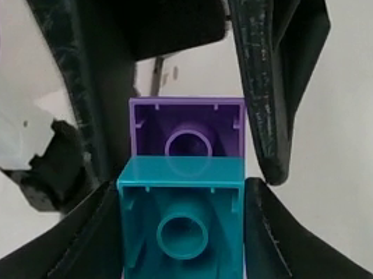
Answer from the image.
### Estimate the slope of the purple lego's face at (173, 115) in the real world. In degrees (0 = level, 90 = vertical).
65 degrees.

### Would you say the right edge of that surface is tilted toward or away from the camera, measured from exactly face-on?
Toward the camera.

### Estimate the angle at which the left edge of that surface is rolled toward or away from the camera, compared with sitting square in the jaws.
Away from the camera by 6 degrees.

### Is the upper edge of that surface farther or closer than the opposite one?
Closer.

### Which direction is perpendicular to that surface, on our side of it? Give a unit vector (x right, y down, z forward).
x=-0.14, y=0.37, z=-0.92

